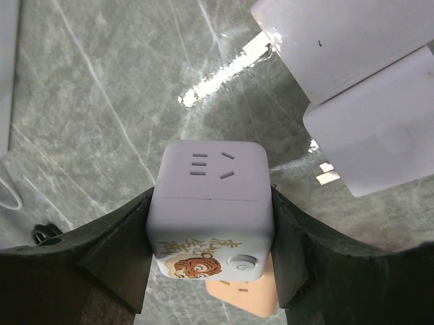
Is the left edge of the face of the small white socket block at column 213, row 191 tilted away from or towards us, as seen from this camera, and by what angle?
0 deg
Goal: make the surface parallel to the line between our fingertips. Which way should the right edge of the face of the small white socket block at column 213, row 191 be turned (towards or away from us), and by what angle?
turn it 2 deg towards us
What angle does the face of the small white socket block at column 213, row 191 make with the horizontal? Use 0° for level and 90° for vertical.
80 deg
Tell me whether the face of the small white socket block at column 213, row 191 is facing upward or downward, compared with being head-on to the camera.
up
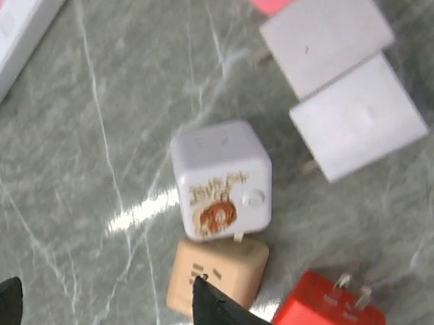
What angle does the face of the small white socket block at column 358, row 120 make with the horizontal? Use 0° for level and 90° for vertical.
2 deg
